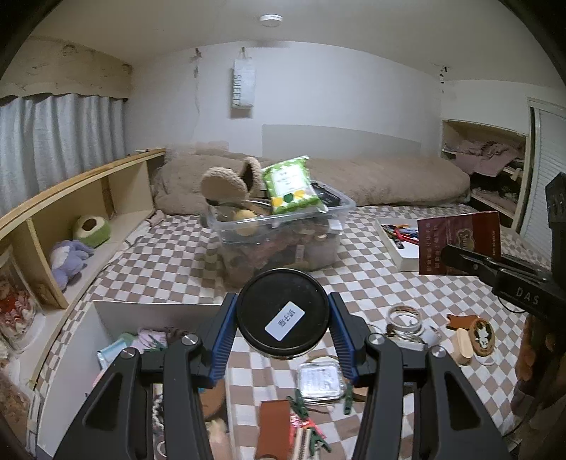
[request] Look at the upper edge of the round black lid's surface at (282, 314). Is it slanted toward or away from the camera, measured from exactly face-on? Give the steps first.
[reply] Normal (right, down, forward): [0.00, -0.66, -0.75]
Result: away
